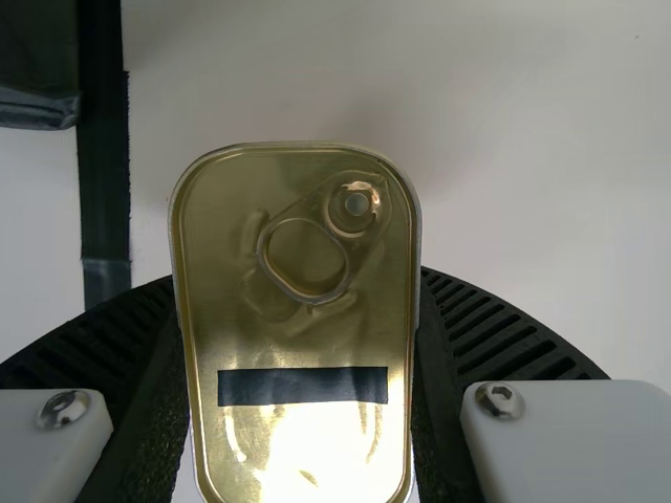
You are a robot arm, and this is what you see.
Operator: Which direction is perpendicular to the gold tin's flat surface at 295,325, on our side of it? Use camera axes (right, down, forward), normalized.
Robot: x=0.02, y=0.14, z=-0.99
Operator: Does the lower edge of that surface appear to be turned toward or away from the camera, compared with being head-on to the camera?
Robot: away
